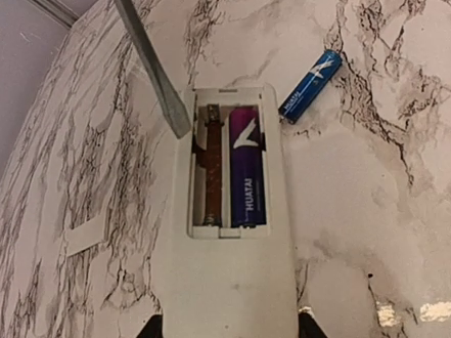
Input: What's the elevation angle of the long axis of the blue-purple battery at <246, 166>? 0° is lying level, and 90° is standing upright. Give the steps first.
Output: Ends: upper <243, 107>; lower <248, 226>
Axis, lower to upper (right, down, forward): x=-0.01, y=-0.87, z=0.49
Up: x=-0.62, y=-0.40, z=-0.68
Result: 2 degrees
